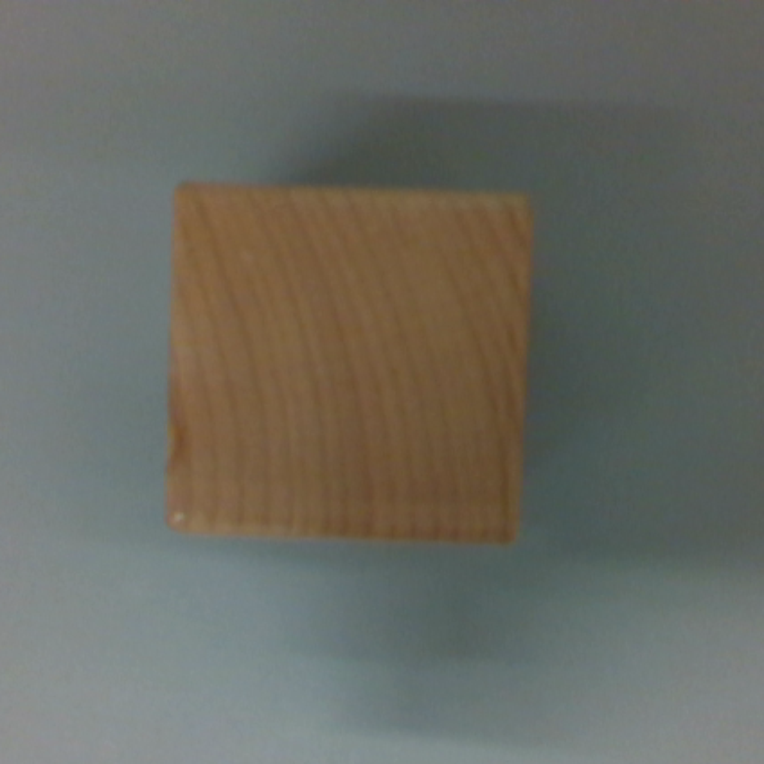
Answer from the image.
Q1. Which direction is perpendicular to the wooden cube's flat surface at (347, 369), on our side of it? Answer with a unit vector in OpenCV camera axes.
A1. (-0.02, 0.01, -1.00)

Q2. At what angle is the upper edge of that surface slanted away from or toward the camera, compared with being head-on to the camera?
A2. 0 degrees

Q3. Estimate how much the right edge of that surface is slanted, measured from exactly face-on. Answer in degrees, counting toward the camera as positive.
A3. 3

